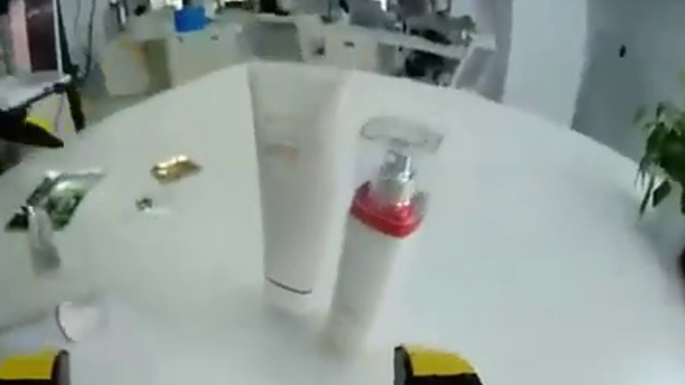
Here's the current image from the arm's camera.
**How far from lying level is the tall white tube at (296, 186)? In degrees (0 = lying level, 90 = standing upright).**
87 deg

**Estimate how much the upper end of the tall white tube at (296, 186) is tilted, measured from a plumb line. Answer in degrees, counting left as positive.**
-1

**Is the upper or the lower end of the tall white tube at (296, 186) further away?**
lower

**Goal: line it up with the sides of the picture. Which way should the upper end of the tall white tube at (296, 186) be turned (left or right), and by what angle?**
turn it left by 3 deg

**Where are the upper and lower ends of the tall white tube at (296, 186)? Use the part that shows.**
(299, 62) and (287, 310)

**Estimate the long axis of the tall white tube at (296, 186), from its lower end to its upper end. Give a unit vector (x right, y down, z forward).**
[0.12, -0.87, -0.48]

